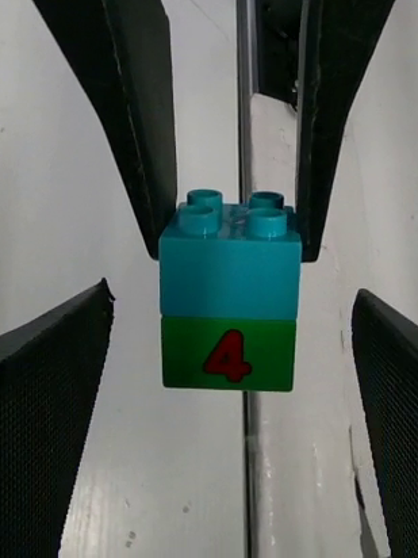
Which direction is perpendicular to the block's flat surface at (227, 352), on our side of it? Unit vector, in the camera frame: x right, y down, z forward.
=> (-0.09, 0.38, -0.92)
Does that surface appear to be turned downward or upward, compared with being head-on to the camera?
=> down
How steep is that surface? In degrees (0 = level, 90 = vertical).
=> 49 degrees
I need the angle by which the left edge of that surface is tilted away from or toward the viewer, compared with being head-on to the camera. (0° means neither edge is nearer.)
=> 4 degrees away
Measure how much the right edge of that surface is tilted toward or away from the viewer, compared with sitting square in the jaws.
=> 0 degrees
